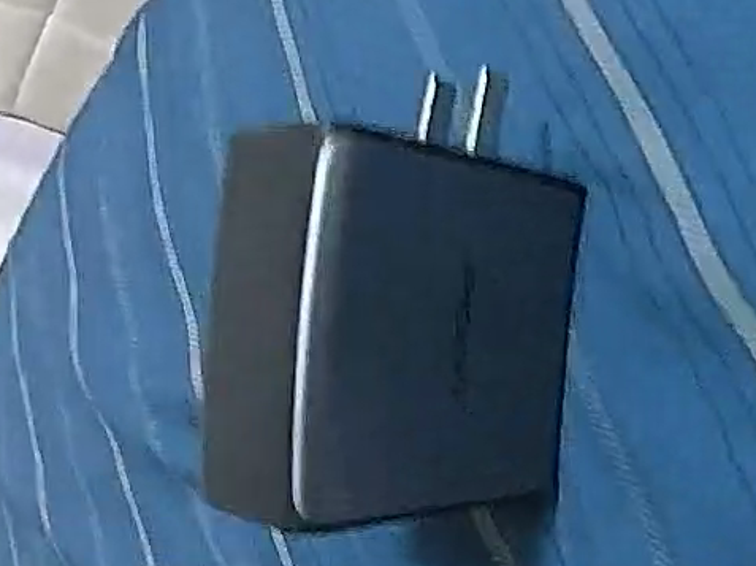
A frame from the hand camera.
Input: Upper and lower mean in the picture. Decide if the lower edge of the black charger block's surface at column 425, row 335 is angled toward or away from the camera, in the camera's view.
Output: away from the camera
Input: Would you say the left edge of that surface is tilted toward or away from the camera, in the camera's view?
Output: toward the camera
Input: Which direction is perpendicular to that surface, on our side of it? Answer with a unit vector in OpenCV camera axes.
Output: x=0.63, y=0.09, z=-0.77
